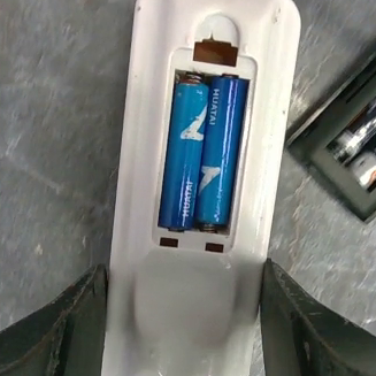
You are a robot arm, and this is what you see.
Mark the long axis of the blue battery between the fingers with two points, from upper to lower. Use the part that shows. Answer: (192, 73) and (175, 229)
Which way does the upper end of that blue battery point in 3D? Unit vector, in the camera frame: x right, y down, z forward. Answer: x=0.11, y=-0.99, z=-0.07
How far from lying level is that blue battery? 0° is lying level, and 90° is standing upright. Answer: 4°
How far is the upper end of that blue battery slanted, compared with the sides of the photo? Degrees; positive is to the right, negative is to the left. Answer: 6
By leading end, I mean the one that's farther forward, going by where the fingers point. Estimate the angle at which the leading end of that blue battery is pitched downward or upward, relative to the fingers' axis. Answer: Up by 48°
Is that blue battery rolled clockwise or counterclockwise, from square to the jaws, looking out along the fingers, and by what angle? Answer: CW by 9°
